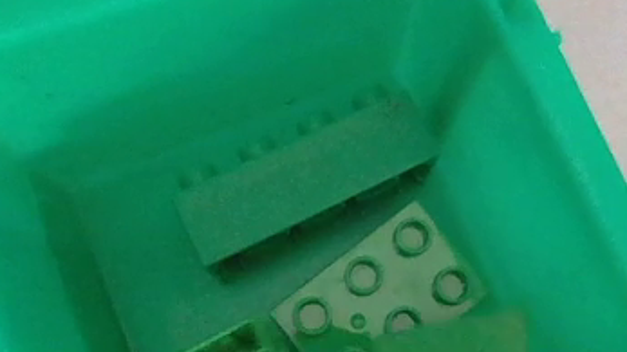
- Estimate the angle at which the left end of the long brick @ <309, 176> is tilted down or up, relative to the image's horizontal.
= 27° down
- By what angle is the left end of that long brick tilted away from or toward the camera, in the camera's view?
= 6° toward the camera
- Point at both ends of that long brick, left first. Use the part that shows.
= <189, 237> and <424, 118>
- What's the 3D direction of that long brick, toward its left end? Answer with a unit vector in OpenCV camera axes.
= x=-0.88, y=0.45, z=-0.11
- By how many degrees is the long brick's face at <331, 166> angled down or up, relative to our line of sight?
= 19° up
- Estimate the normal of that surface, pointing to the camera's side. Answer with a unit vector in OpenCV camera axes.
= x=-0.01, y=-0.32, z=-0.95
